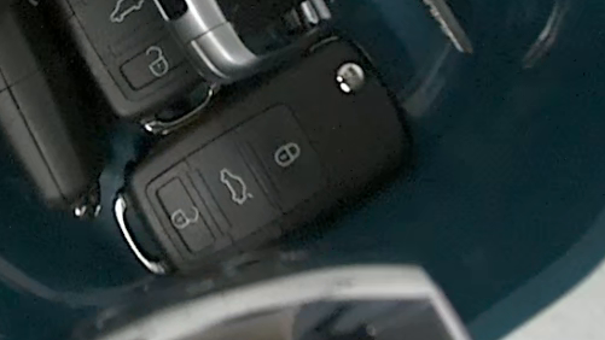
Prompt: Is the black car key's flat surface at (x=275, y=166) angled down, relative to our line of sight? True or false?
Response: True.

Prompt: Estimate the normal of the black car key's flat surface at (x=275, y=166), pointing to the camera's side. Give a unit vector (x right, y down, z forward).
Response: x=0.12, y=0.21, z=-0.97

